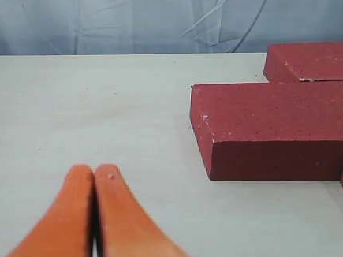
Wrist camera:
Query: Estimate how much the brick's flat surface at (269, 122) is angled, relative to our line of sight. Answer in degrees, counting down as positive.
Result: -59
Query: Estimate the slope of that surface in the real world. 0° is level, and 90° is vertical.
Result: 0°
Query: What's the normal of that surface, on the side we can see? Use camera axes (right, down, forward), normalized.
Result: (0.06, -0.83, -0.55)
